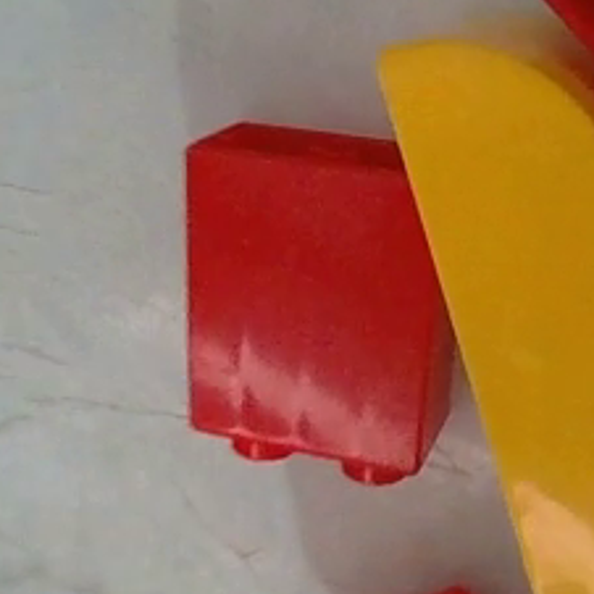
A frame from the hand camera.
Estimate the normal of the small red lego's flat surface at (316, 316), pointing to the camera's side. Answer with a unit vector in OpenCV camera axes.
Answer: (-0.38, 0.33, -0.86)
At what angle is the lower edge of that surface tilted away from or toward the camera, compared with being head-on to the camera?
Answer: 22° away from the camera.
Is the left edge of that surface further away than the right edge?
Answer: Yes.
